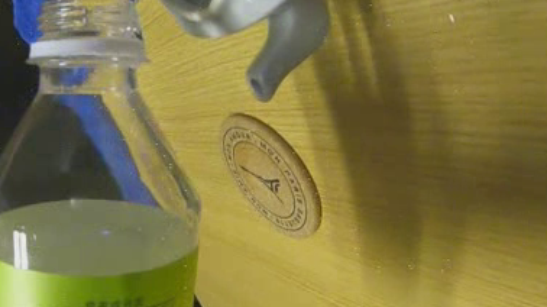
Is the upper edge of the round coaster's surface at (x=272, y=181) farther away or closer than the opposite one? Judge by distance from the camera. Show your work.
Normal (right, down, forward): x=-0.70, y=0.53, z=-0.47
Result: closer
